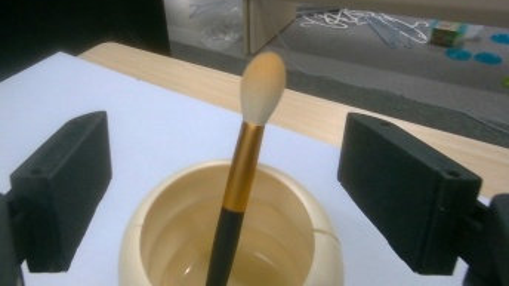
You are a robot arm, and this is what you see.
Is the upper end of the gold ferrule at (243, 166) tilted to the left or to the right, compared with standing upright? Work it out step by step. Ends: upper (254, 124); lower (232, 210)
Axis, lower to upper (right, down, forward): x=0.25, y=-0.95, z=-0.20
Up: x=0.01, y=-0.72, z=-0.69
Result: to the right
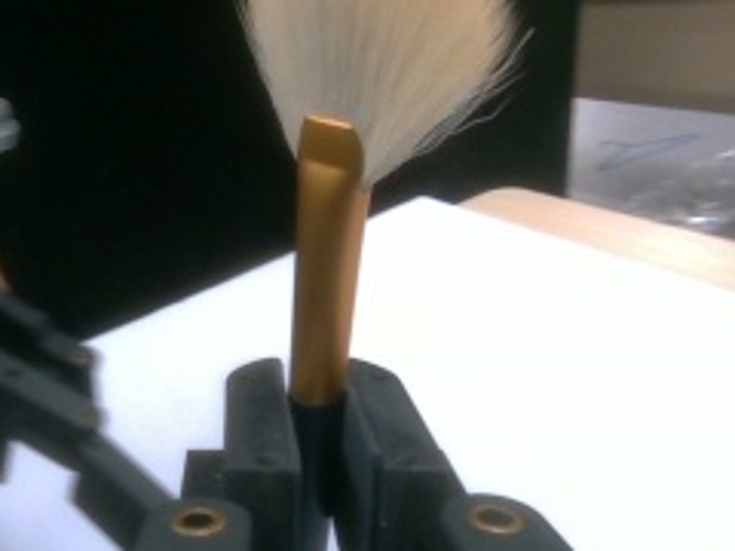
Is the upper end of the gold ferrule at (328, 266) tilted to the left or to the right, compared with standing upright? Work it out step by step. Ends: upper (339, 118); lower (318, 405)
Axis, lower to upper (right, down, forward): x=0.09, y=-0.93, z=-0.35
Up: x=-0.11, y=-0.88, z=-0.46
Result: to the right
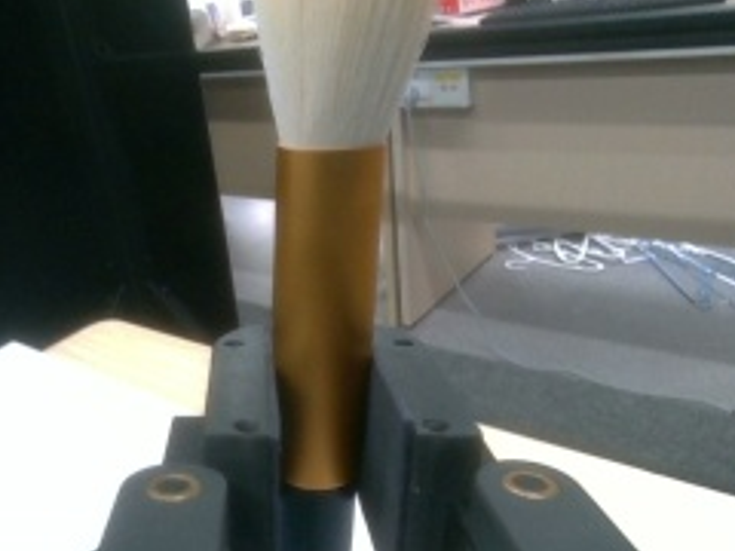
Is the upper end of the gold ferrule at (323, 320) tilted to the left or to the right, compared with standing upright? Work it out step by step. Ends: upper (330, 148); lower (315, 489)
Axis, lower to upper (right, down, forward): x=0.05, y=-0.98, z=-0.18
Up: x=-0.07, y=-0.91, z=-0.41
Result: to the right
